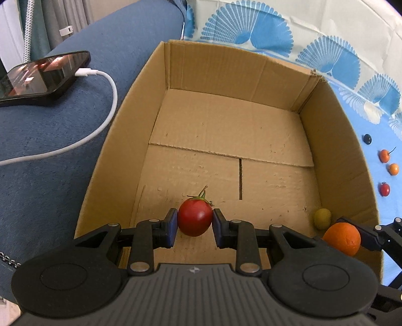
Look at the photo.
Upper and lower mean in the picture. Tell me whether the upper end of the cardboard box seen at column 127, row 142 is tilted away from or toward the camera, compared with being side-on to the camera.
Away from the camera

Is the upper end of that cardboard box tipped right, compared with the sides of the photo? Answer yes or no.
Yes

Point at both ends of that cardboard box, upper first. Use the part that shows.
column 168, row 45 and column 101, row 245

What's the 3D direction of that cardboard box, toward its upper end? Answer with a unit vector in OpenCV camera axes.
(0.10, -0.88, 0.46)

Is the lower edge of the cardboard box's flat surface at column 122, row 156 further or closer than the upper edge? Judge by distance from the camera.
Further

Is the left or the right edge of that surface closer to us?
The left edge

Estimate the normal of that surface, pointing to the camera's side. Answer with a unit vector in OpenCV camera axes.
(0.99, 0.10, -0.01)

